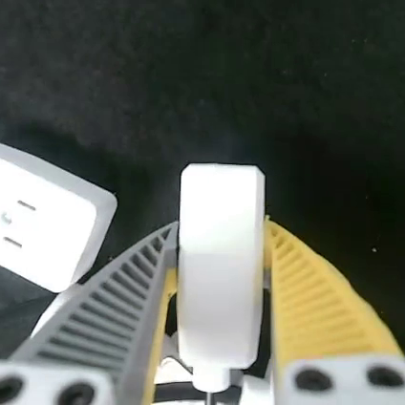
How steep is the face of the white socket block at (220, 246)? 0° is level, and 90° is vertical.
9°
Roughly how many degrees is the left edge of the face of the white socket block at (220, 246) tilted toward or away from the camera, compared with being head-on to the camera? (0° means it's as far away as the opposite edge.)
away by 8°
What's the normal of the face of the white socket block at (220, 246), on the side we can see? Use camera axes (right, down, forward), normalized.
(-0.17, 0.03, -0.98)
